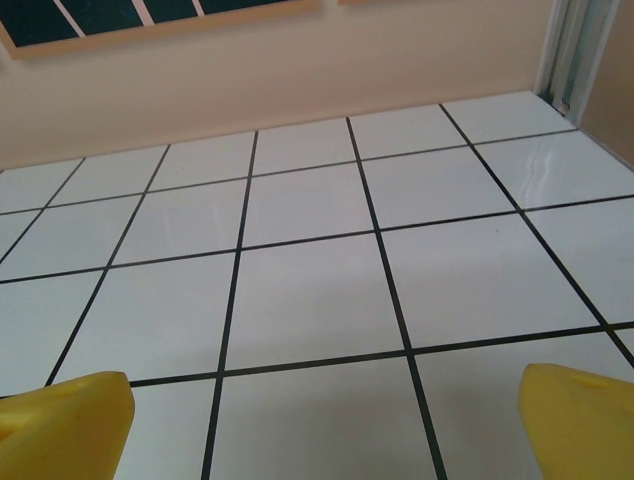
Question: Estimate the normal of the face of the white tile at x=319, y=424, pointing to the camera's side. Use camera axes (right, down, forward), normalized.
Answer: (-0.13, -0.75, -0.64)

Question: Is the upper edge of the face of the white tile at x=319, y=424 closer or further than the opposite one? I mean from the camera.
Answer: Further.

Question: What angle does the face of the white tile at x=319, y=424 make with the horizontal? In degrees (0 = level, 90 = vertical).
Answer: 0 deg.

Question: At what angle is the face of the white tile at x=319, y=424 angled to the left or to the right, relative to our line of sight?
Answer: 8 deg left.

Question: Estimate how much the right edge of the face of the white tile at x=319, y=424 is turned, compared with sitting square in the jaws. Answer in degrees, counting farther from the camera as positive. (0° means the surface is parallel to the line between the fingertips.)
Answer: -6

